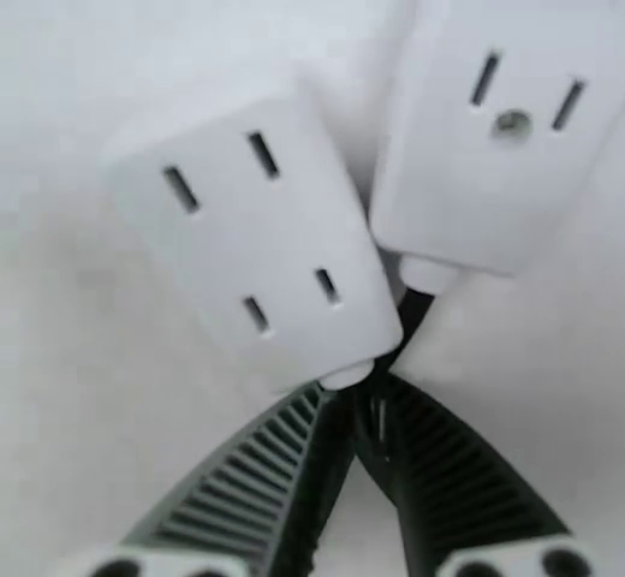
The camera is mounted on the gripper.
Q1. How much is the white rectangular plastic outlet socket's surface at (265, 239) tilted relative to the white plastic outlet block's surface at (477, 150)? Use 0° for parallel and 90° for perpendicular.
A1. 11 deg

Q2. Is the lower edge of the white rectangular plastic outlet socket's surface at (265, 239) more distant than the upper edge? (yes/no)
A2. Yes

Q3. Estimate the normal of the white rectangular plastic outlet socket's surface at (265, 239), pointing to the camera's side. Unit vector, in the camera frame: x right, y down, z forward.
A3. x=0.08, y=0.57, z=-0.82

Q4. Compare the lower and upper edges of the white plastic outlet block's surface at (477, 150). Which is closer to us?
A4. Upper

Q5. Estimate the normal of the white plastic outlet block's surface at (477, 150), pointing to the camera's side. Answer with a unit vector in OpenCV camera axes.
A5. x=-0.11, y=0.58, z=-0.81

